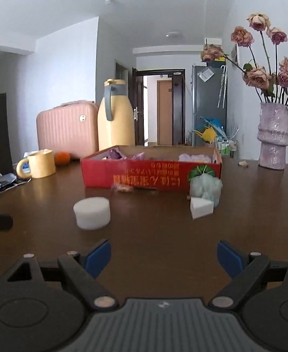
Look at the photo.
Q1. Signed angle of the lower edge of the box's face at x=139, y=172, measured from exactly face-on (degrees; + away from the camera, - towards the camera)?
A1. 20

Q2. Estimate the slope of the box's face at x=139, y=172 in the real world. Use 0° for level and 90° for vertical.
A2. 87°

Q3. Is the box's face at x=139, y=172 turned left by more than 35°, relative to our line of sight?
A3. nope

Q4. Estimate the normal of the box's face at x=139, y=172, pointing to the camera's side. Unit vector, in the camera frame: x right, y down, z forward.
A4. [-0.28, 0.34, -0.90]

